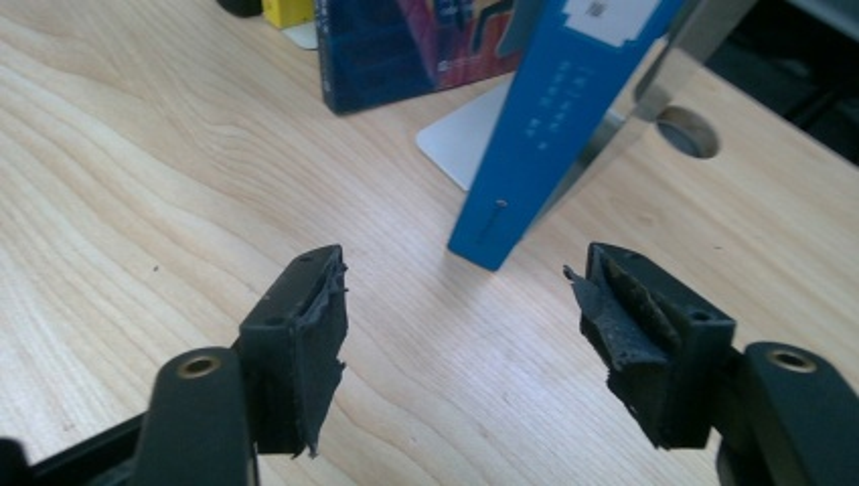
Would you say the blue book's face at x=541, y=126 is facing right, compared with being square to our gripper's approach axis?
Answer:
Nope
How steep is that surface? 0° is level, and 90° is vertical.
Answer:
90 deg
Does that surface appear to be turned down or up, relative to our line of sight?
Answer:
Down
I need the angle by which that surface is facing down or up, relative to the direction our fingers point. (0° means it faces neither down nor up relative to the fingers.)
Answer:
37 deg down
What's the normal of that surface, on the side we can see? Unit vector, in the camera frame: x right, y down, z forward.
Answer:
x=-0.42, y=0.74, z=-0.53
